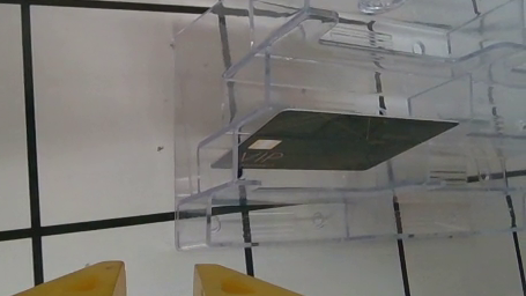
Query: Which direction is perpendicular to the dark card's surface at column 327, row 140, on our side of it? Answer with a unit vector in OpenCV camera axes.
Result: [0.20, 0.92, -0.34]
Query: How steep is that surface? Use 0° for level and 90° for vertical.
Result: 72°
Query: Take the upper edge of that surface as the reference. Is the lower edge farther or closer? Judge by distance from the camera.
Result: farther
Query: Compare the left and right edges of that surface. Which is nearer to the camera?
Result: left
